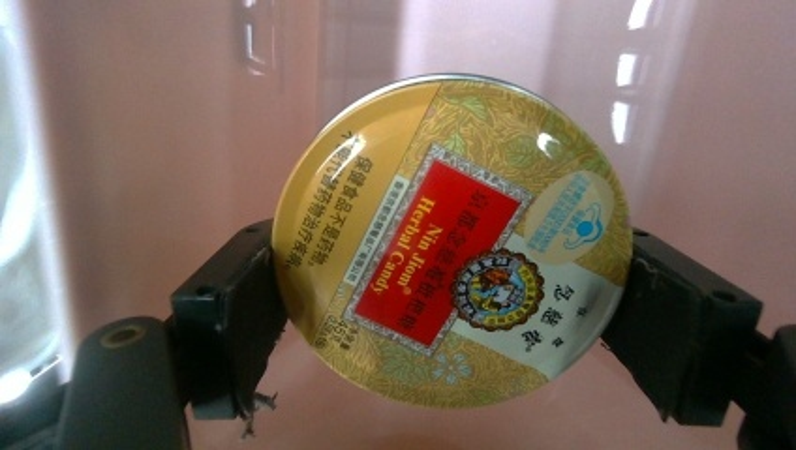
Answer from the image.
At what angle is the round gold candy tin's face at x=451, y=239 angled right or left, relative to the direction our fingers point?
Left by 3 degrees.

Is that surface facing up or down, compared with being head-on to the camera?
Down.

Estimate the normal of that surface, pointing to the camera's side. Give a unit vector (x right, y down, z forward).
x=-0.05, y=0.29, z=-0.96

